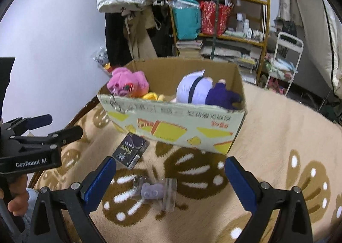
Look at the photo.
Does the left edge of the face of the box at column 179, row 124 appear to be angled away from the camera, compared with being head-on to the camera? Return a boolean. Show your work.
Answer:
Normal (right, down, forward): [-0.31, 0.76, -0.57]
Result: True
